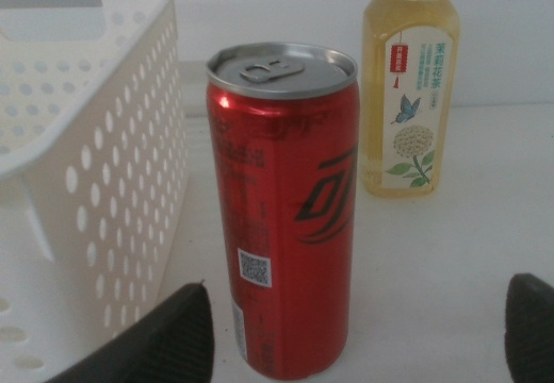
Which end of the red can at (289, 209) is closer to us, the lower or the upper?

upper

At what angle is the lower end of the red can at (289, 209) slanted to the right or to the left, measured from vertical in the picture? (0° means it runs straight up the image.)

1° right

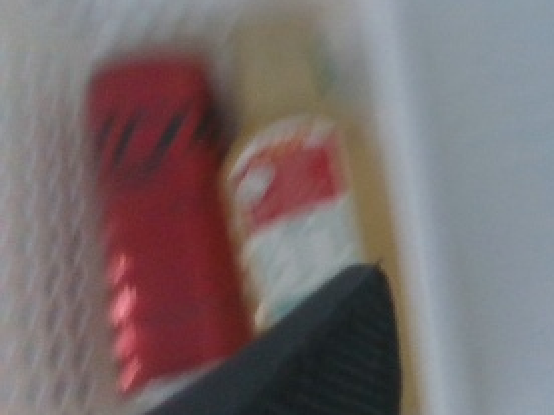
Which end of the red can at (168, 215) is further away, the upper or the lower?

upper

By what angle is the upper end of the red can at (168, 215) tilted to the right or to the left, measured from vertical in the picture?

7° left

